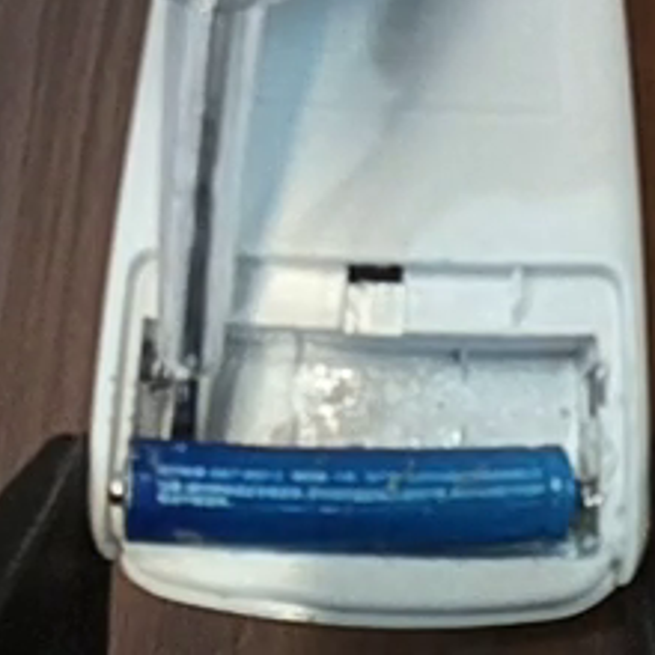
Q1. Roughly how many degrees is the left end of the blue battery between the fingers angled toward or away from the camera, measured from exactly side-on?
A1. 6 deg toward.

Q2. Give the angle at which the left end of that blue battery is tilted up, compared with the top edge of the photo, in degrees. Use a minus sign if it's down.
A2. 1

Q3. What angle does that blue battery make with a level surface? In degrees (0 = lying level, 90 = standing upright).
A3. 40 deg.

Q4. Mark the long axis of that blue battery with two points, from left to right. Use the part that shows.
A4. (128, 491) and (581, 496)

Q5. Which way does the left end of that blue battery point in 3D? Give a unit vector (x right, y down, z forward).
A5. [-1.00, -0.03, -0.07]

